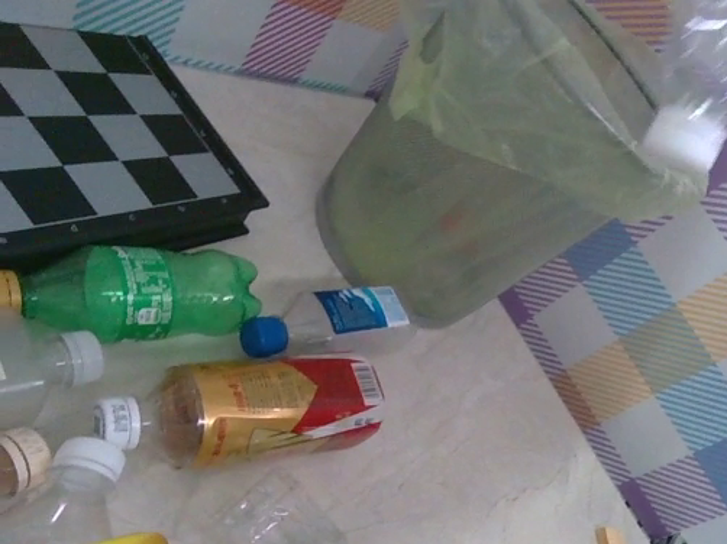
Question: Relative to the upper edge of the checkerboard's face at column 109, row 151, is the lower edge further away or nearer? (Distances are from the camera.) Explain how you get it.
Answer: Normal (right, down, forward): x=0.56, y=-0.56, z=-0.61
Result: nearer

